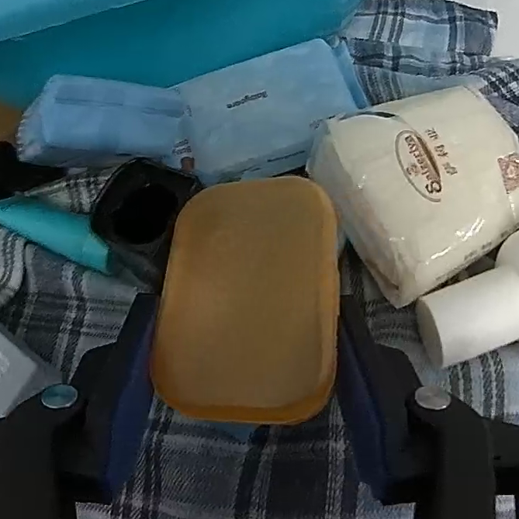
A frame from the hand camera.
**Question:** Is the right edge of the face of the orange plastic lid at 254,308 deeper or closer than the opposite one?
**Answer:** Closer.

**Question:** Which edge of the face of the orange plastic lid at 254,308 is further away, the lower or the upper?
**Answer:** The upper edge.

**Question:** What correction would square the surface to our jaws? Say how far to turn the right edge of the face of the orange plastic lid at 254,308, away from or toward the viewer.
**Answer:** Turn it 12° away from the viewer.

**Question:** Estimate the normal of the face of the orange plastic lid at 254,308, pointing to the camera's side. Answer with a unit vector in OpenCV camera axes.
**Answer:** (-0.17, -0.40, -0.90)

